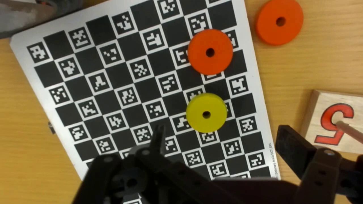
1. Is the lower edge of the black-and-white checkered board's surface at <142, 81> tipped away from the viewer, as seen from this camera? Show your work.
Normal (right, down, forward): [-0.02, 0.28, -0.96]
Result: yes
